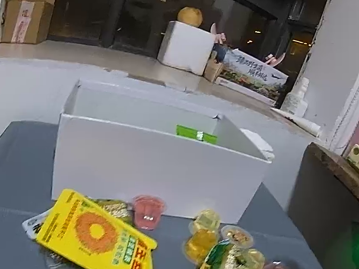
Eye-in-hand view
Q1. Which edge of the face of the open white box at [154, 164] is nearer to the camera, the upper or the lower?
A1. the upper edge

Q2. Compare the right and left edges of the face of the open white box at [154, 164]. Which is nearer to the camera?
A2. the left edge

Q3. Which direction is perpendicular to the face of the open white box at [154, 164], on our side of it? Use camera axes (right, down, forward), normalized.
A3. x=0.23, y=0.41, z=-0.88

